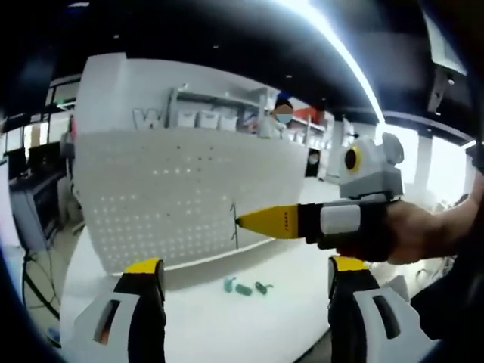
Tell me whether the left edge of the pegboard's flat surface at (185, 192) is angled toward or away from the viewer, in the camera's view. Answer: toward the viewer
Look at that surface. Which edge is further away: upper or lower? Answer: the lower edge
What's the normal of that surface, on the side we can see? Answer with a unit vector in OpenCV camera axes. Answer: [0.56, 0.26, -0.79]
